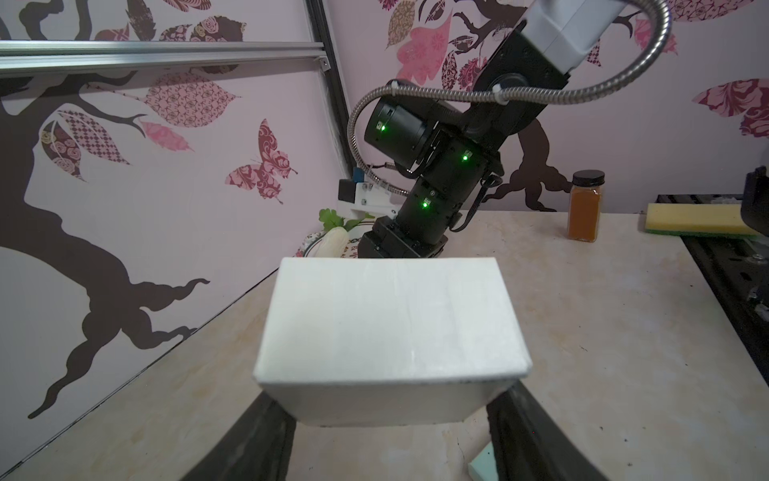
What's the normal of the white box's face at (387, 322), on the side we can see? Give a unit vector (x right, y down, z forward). (0.03, -0.66, -0.75)
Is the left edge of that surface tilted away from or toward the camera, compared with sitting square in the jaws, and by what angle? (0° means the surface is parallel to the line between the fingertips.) 3° toward
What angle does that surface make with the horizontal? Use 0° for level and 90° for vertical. 25°
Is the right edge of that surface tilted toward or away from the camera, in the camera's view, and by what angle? 3° away
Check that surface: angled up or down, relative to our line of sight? Up
